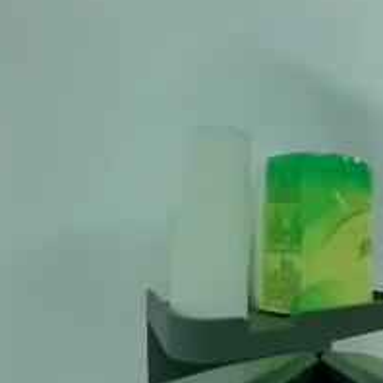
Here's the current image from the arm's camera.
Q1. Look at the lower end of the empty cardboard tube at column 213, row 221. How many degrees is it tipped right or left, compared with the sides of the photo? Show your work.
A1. Ends: lower column 209, row 318; upper column 221, row 127
Result: left by 4 deg

